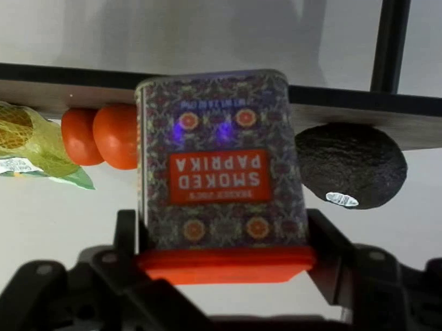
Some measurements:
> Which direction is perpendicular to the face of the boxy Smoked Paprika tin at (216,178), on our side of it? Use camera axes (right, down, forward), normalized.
(0.06, -0.41, -0.91)
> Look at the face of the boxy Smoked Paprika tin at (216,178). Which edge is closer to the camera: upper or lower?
The lower edge
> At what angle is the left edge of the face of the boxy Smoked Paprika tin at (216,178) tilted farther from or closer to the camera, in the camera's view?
Closer to the camera by 3°
